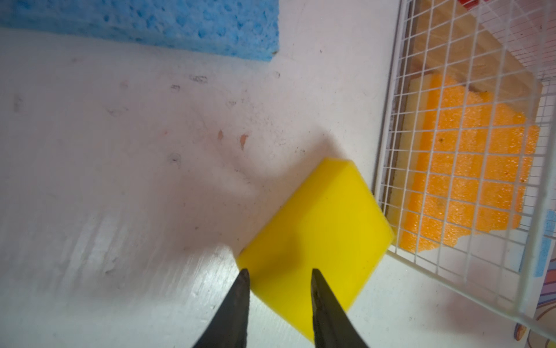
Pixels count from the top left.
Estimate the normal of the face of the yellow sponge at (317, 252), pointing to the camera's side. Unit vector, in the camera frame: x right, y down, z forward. [0.36, 0.12, -0.93]
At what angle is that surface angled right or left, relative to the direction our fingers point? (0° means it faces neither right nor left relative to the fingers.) Right by 22 deg
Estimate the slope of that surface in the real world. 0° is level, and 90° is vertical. 5 deg
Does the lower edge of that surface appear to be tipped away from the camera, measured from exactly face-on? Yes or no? Yes
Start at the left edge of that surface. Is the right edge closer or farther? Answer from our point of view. Farther
